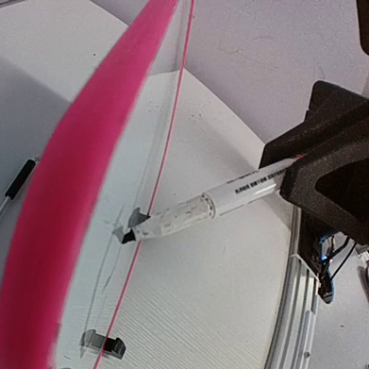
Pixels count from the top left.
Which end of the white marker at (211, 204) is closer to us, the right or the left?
Left.
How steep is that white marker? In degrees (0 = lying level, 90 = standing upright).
31 deg.
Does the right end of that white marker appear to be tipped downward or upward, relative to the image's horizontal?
Up.
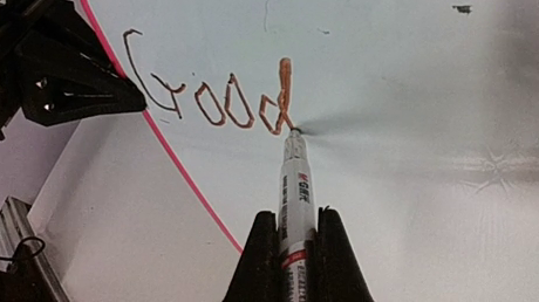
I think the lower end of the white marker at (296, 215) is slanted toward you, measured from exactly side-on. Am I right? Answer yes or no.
Yes.
